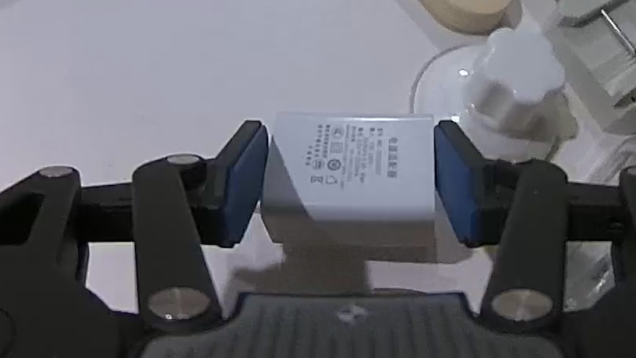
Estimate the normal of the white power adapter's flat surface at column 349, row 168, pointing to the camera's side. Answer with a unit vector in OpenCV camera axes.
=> [-0.11, -0.42, -0.90]
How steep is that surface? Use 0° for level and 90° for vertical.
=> 14 degrees
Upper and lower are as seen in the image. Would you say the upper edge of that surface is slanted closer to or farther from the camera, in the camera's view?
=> farther
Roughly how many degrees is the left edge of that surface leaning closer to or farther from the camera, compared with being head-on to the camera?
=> farther by 4 degrees
